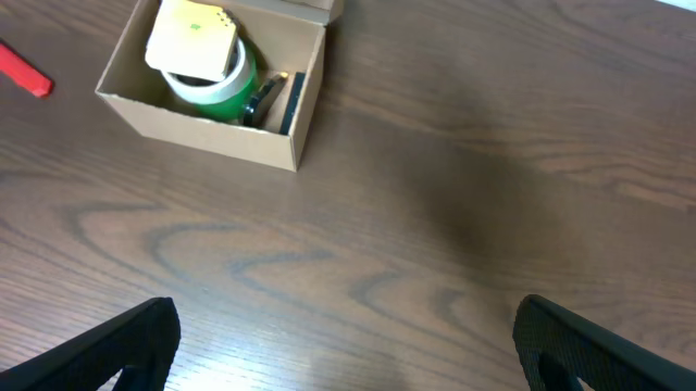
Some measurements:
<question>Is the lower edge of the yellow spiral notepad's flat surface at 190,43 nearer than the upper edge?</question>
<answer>yes</answer>
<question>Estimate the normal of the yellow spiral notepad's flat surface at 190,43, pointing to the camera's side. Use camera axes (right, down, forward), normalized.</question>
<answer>x=0.11, y=-0.19, z=-0.98</answer>
